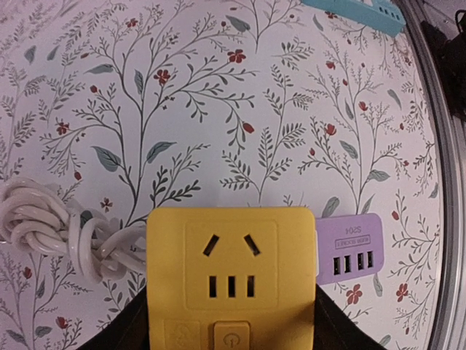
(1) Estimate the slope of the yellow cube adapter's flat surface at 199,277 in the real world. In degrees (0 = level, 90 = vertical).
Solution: 5 degrees
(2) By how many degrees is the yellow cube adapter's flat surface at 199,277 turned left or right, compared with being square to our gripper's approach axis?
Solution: 2 degrees right
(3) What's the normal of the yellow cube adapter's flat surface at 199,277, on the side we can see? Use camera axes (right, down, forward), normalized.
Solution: (0.04, -0.23, -0.97)
